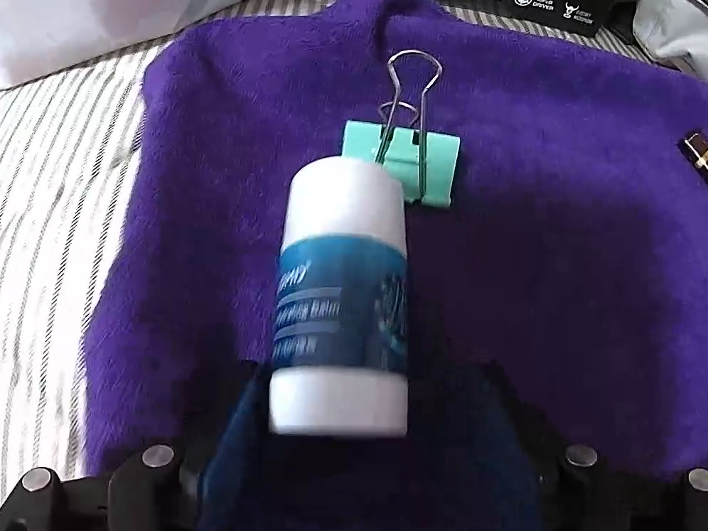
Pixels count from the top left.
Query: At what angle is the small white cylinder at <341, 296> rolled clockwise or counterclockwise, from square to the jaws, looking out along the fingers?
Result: clockwise by 2°
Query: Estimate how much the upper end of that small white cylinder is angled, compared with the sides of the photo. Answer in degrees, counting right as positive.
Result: 3
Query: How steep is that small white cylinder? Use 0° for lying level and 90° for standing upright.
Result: 1°
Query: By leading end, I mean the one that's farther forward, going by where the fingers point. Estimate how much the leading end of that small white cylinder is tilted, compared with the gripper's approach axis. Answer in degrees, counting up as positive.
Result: 50
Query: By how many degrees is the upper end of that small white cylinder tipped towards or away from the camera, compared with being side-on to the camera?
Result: away by 22°
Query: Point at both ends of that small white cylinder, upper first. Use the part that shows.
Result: <348, 157> and <335, 435>
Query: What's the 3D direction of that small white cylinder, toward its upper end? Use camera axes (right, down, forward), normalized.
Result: x=0.04, y=-0.91, z=0.40
